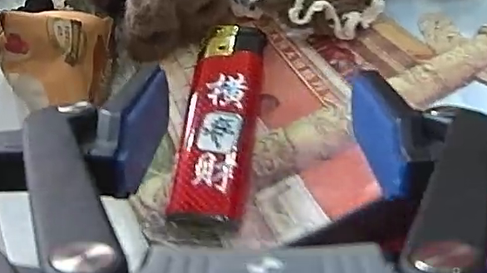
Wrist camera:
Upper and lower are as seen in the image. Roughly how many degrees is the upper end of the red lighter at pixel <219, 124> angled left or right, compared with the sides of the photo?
11° right
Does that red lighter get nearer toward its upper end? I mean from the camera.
no
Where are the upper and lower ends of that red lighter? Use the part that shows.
<238, 24> and <201, 224>
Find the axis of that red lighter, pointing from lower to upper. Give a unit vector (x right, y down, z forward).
x=0.13, y=-0.84, z=0.52
